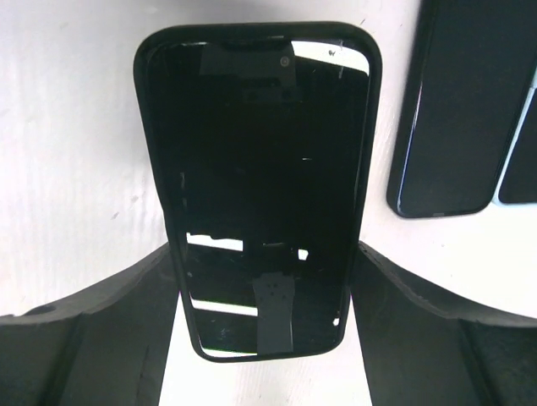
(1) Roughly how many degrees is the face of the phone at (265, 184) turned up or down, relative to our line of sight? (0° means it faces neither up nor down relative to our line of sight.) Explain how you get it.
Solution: Normal (right, down, forward): [0.05, 0.46, -0.89]
Result: 24° down
